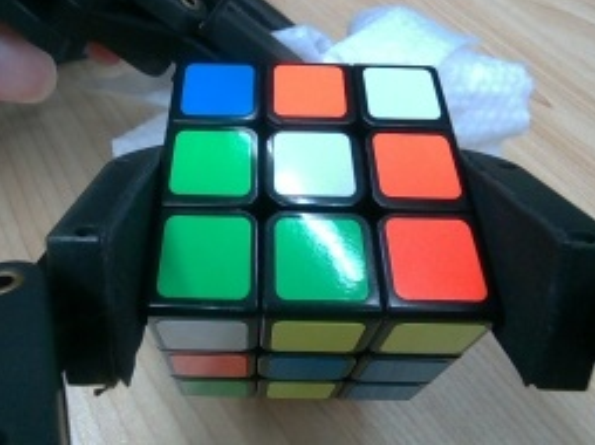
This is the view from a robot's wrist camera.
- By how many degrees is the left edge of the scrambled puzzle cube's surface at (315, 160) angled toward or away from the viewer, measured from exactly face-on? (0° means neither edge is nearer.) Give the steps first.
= Normal (right, down, forward): (0.07, -0.49, -0.87)
Result: toward by 7°
